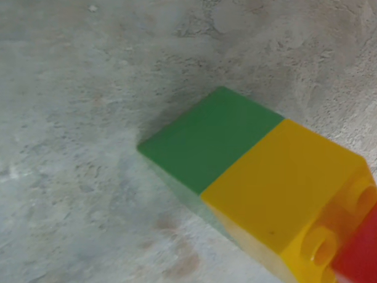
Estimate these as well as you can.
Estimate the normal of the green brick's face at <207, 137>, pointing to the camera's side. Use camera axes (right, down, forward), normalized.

[-0.52, -0.62, -0.59]

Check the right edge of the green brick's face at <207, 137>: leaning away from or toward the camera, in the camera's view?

toward

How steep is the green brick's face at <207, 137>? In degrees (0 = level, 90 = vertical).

90°

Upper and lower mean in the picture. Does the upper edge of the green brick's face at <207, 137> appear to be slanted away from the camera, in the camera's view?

yes

